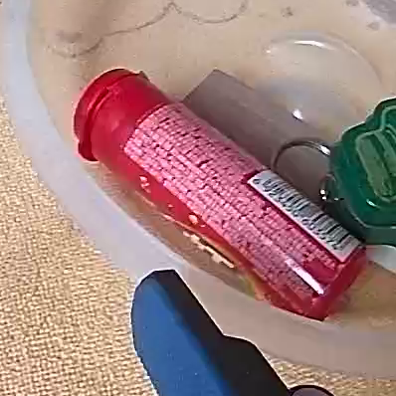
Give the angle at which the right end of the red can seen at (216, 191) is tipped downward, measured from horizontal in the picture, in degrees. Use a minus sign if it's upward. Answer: 39
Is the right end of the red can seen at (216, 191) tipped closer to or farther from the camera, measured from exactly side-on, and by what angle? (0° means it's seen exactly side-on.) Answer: closer by 18 degrees
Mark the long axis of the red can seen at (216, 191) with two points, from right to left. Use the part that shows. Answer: (342, 297) and (85, 90)
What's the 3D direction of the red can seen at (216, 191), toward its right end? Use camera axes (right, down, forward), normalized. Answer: x=0.75, y=0.59, z=-0.30
